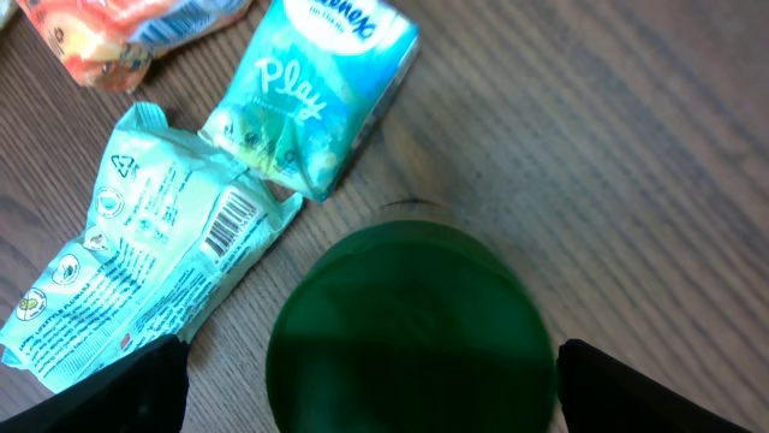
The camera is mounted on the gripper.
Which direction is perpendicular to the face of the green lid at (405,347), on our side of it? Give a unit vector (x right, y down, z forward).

x=-0.08, y=0.07, z=-0.99

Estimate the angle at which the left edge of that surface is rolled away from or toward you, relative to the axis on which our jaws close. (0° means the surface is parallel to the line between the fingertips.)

5 deg away from me

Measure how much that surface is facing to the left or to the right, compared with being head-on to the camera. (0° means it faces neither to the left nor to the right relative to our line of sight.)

2 deg to the left

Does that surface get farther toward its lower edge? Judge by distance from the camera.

Yep

